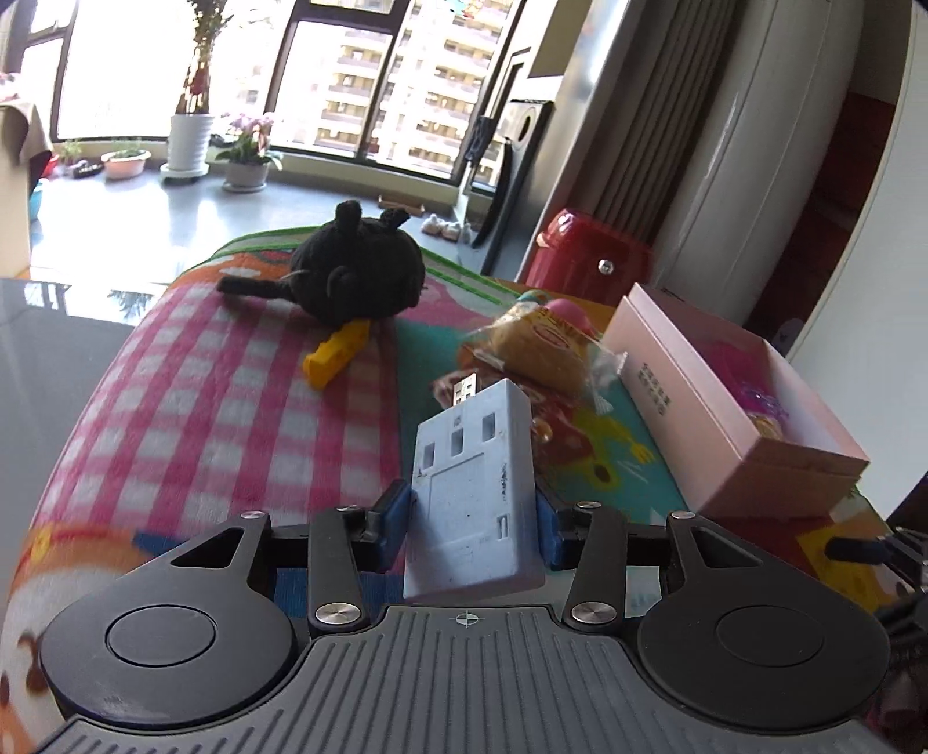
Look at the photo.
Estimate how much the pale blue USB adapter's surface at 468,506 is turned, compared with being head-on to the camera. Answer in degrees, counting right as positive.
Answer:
-37
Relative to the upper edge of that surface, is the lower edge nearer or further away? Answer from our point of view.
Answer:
Nearer
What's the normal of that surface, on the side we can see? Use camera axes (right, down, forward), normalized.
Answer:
[-0.58, -0.53, -0.62]
